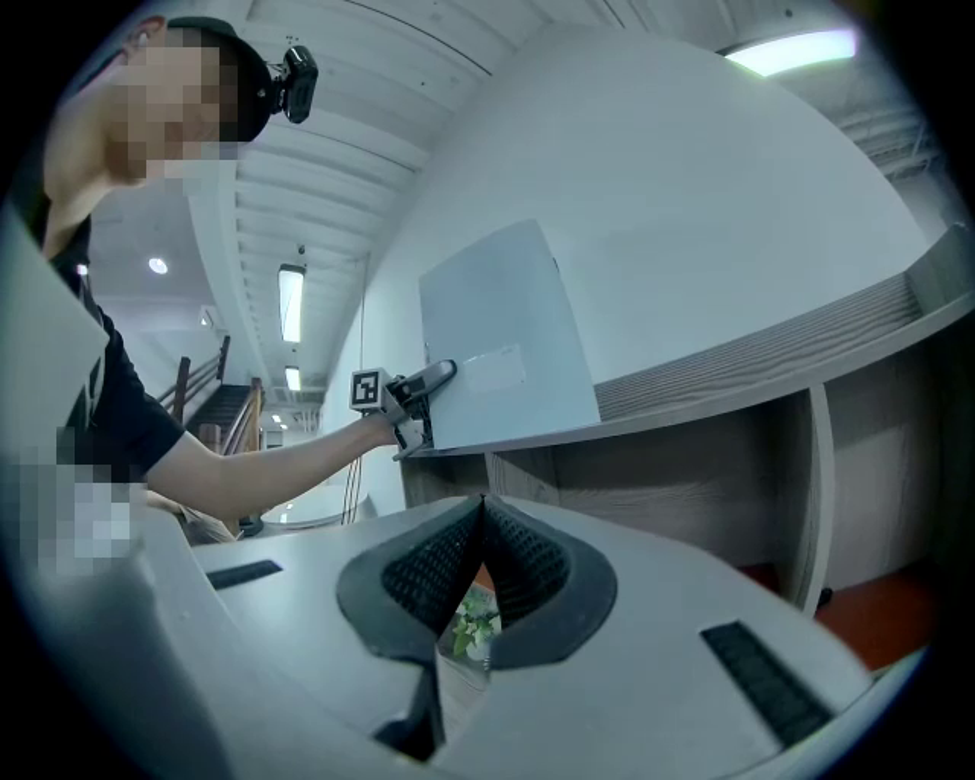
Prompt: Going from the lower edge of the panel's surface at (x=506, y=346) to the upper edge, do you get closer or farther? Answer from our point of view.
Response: Farther

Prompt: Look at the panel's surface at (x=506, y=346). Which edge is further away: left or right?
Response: The left edge

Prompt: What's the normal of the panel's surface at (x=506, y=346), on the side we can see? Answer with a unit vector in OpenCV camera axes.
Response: [-0.49, -0.10, -0.87]

